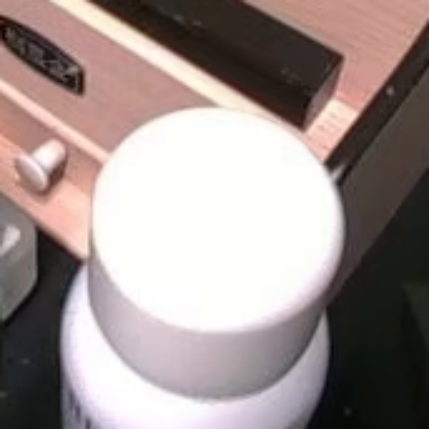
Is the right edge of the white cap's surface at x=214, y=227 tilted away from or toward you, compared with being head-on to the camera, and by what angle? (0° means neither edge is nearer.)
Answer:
5° away from me.
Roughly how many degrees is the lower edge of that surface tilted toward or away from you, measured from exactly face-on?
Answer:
29° toward me.
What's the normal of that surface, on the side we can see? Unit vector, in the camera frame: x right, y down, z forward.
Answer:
(0.08, -0.49, -0.87)
